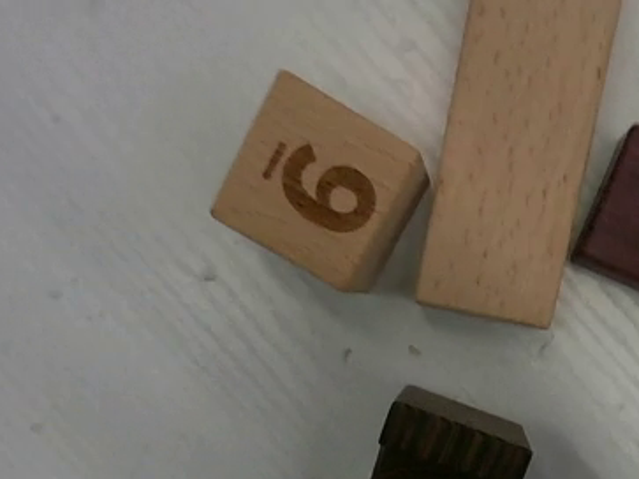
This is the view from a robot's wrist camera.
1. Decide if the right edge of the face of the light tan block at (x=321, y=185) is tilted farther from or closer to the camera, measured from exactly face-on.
closer
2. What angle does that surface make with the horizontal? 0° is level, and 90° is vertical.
1 deg
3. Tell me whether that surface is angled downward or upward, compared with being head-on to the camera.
up
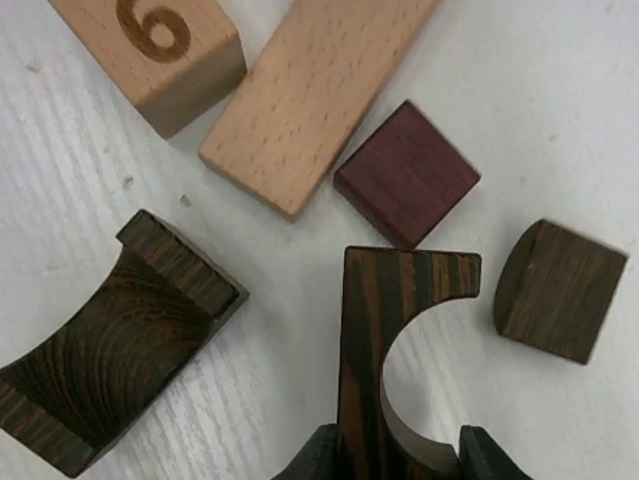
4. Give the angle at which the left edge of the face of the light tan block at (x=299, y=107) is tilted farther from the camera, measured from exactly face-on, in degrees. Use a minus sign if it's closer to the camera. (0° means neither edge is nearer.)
-1
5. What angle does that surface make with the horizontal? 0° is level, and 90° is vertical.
1 deg
